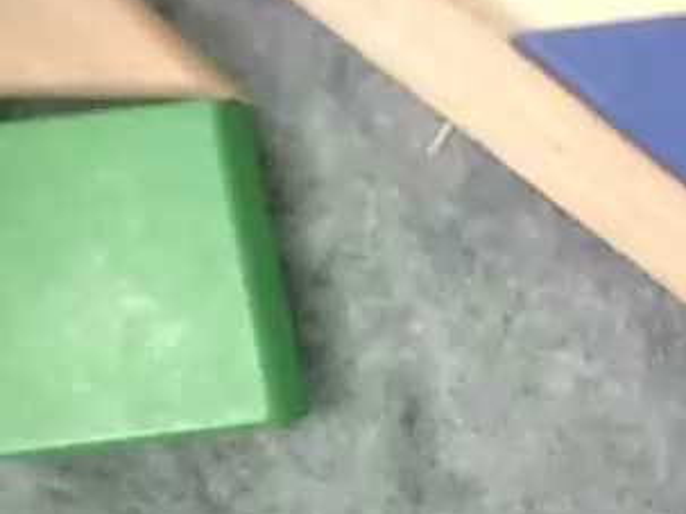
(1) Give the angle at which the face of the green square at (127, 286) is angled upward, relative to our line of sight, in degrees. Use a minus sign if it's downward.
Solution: -2
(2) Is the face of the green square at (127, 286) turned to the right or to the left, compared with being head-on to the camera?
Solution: Left
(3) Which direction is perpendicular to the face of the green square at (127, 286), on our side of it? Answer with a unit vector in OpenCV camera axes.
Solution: x=-0.30, y=0.00, z=-0.95
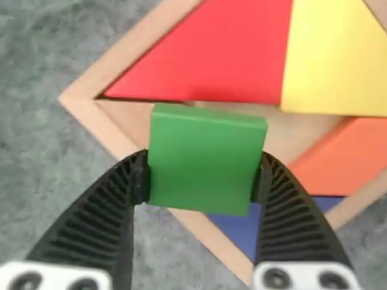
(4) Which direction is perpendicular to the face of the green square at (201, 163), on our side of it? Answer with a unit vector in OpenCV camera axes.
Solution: x=-0.03, y=0.42, z=-0.91
